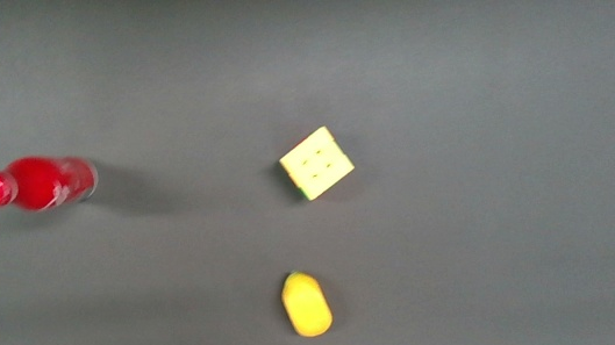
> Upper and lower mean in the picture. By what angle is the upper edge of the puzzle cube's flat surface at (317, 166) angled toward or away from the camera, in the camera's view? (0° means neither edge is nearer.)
0 degrees
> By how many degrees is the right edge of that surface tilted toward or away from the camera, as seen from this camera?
7 degrees away
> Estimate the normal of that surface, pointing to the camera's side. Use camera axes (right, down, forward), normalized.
x=0.10, y=0.01, z=-1.00
